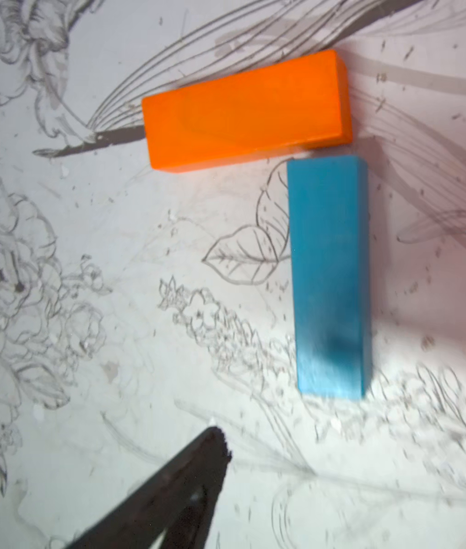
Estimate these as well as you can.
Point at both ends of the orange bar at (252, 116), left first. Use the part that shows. (139, 141) and (350, 95)
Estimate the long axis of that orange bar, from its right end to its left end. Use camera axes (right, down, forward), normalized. [-0.78, 0.06, 0.62]
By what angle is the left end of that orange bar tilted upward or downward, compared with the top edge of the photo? 12 degrees down
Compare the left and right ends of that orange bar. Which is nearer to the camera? right
